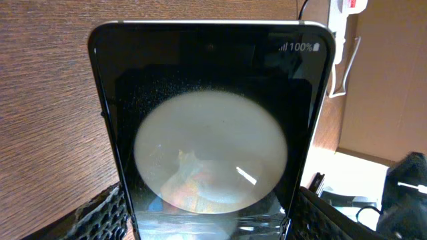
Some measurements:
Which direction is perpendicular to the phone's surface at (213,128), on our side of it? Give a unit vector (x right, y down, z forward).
x=-0.03, y=0.40, z=-0.92
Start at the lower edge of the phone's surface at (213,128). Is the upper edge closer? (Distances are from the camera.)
yes
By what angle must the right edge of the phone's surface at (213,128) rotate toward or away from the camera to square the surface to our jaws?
turn it away from the camera by 2°
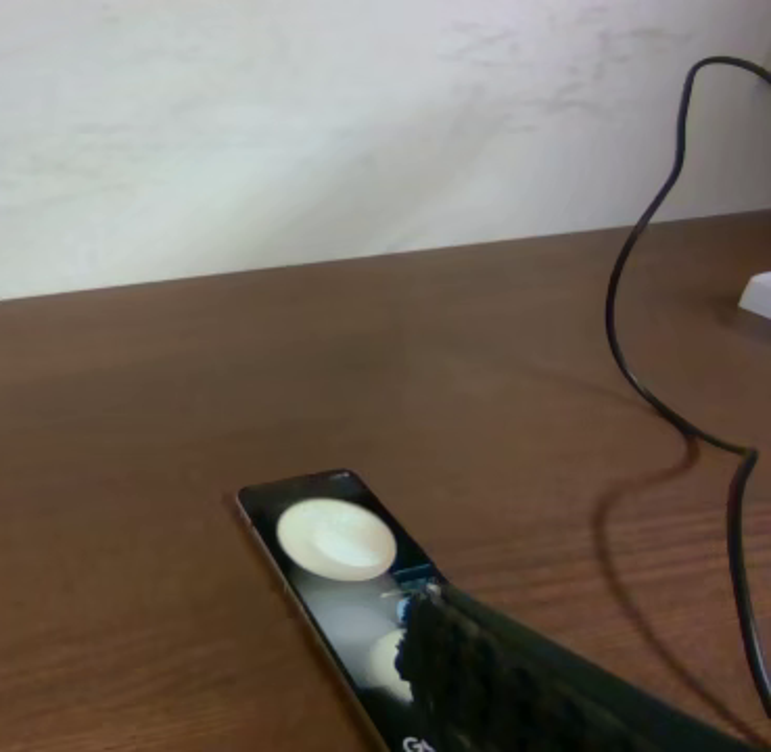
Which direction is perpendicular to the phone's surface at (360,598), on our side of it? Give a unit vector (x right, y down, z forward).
x=0.16, y=-0.85, z=-0.51
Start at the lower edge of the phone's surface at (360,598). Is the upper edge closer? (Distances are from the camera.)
no
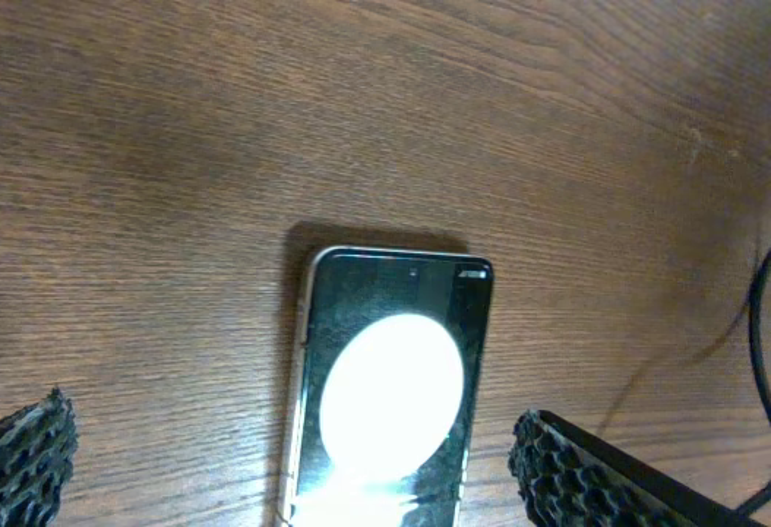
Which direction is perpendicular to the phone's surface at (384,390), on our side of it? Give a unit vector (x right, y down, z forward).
x=0.57, y=0.14, z=-0.81
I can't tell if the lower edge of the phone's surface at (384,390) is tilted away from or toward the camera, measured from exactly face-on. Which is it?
away
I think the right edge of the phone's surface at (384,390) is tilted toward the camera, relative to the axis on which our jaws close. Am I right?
no
